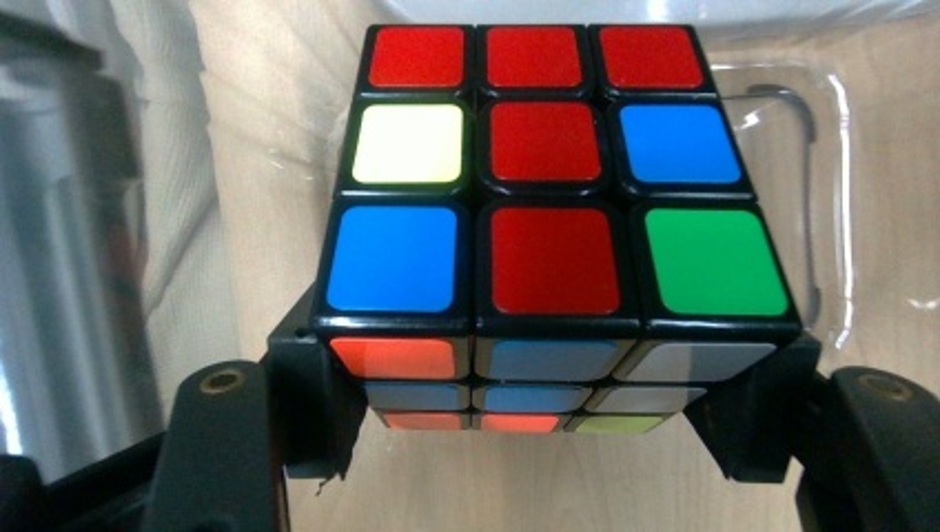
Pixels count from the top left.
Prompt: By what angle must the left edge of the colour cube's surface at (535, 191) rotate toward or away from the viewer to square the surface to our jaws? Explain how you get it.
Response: Normal (right, down, forward): [-0.02, -0.43, -0.90]
Line between the fingertips: [1.00, 0.01, 0.01]
Result: Turn it 1 degree toward the viewer

